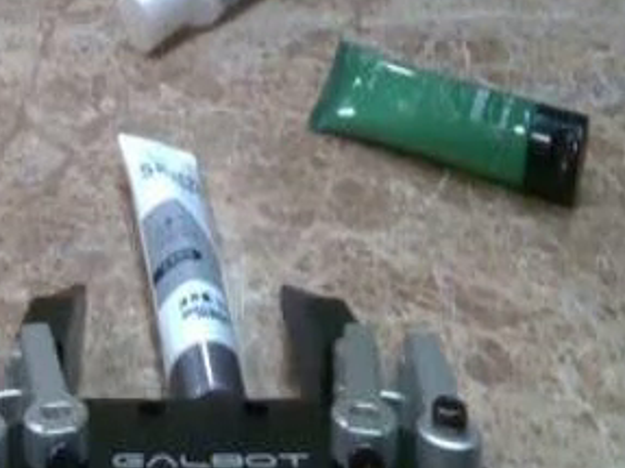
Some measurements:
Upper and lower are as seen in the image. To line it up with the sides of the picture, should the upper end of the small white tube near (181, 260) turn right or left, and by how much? turn it 13° right
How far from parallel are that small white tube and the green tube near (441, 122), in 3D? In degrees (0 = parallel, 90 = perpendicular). 42°
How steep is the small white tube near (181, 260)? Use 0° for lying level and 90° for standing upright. 61°
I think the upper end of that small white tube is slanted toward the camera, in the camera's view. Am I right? no
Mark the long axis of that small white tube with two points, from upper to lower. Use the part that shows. (149, 121) and (214, 406)
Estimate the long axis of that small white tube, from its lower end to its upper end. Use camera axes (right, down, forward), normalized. (-0.33, -0.57, 0.75)
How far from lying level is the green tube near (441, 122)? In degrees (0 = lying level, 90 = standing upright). 19°
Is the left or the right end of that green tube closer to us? the right end
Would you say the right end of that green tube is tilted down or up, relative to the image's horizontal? down
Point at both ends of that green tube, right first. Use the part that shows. (582, 166) and (316, 82)
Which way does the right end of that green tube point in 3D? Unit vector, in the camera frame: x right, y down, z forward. (0.87, 0.29, -0.39)
